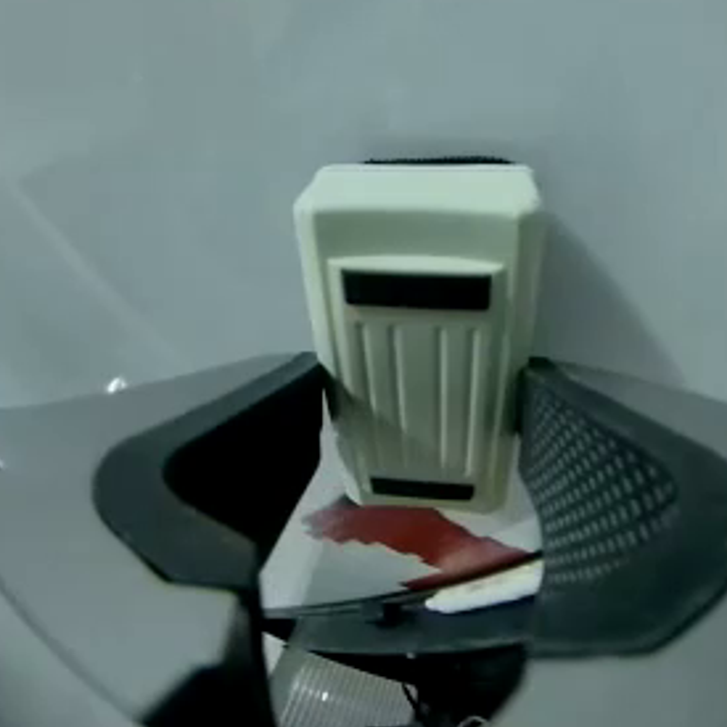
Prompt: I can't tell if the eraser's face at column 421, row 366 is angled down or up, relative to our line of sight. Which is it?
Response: down

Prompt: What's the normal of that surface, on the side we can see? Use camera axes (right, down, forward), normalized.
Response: [-0.19, 0.65, -0.73]

